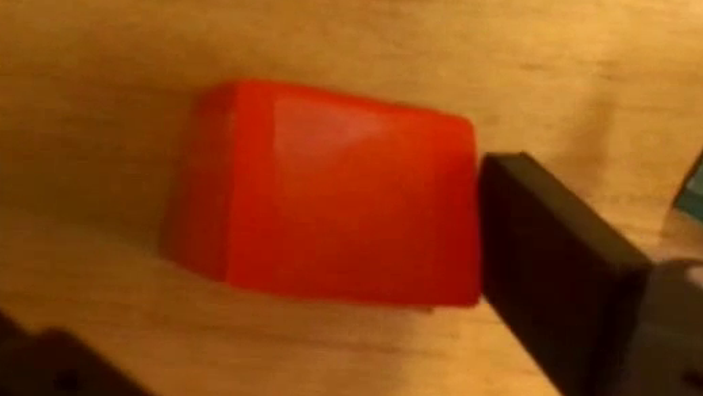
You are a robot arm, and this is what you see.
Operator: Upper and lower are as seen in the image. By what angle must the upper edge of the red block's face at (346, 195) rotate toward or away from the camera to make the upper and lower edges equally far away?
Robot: Turn it toward the camera by 5°.
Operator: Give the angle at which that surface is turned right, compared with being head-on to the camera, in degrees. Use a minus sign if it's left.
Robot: 26
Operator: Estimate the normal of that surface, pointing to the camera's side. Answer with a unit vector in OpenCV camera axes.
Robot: x=0.44, y=-0.07, z=-0.90
